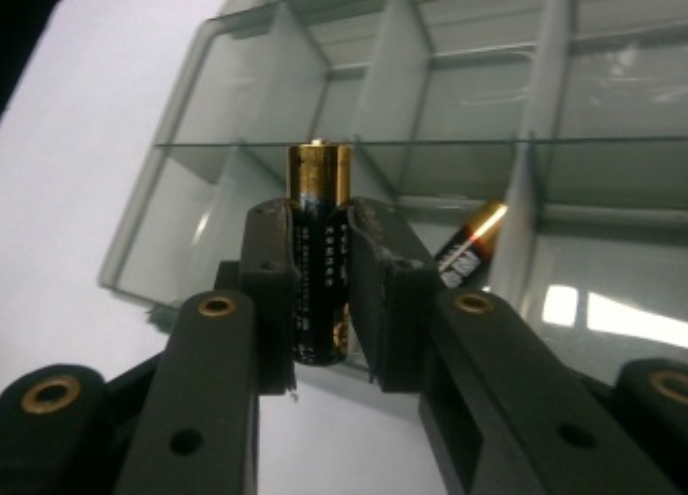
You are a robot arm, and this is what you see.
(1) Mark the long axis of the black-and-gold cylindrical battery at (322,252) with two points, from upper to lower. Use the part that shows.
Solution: (318,140) and (326,364)
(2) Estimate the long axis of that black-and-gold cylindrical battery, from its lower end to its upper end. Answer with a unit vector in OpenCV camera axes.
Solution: (-0.02, -0.97, -0.22)
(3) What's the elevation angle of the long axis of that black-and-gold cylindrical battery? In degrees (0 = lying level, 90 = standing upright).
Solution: 31°
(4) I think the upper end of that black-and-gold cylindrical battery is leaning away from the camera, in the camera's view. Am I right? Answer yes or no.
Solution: no
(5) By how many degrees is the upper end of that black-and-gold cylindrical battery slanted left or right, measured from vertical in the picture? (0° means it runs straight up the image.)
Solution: 2° left
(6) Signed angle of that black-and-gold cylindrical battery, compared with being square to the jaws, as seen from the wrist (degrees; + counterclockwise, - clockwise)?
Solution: 3
